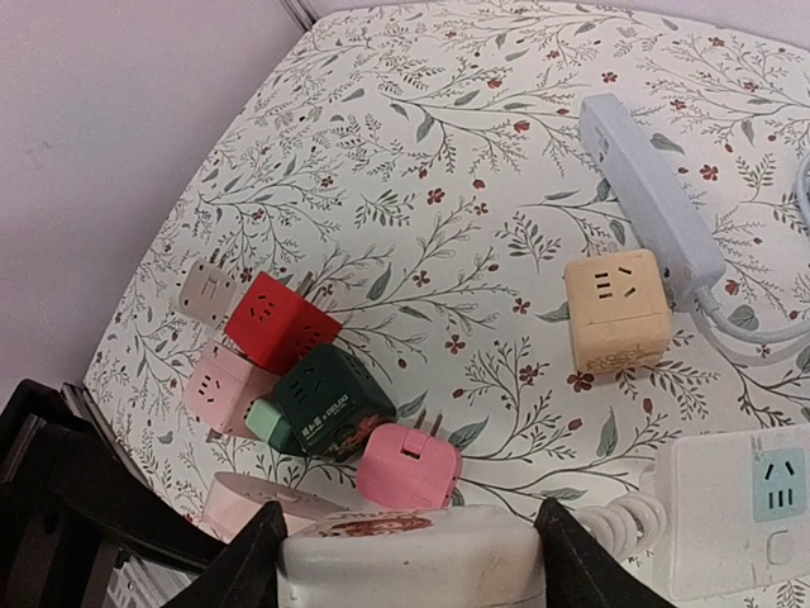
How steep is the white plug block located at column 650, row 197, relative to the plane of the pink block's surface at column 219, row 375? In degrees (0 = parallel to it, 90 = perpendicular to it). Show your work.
Ends: lower column 705, row 302; upper column 585, row 98
Axis, upper to lower (right, down, forward): x=0.16, y=0.87, z=-0.47
Other normal: x=-0.35, y=-0.37, z=-0.86
Result: 1 deg
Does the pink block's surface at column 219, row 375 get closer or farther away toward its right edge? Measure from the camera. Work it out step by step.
Normal (right, down, forward): x=-0.35, y=-0.37, z=-0.86
Result: closer
